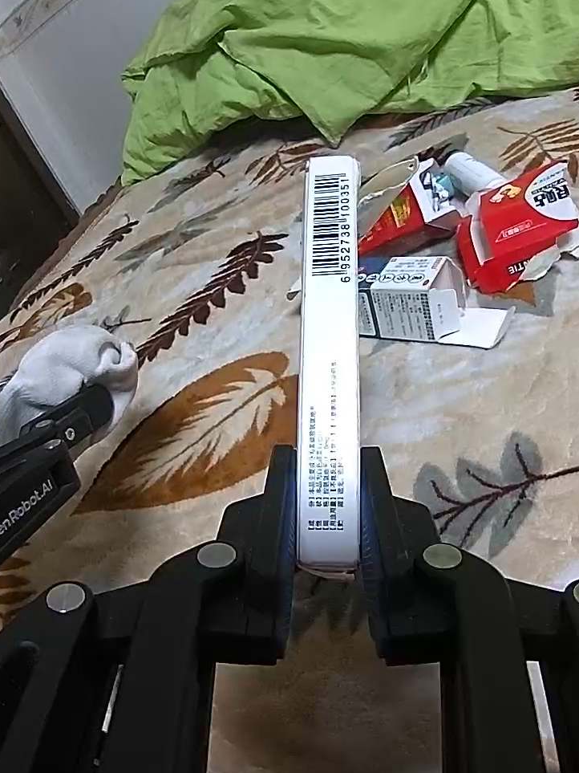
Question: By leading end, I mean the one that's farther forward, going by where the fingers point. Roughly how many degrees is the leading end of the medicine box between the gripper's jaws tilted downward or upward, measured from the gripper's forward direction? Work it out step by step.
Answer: Ends: upper (335, 155); lower (326, 578)
Axis, lower to upper (right, down, forward): (0.04, -0.98, 0.20)
Fingers: (0.06, -0.37, 0.93)
Result: upward by 57 degrees

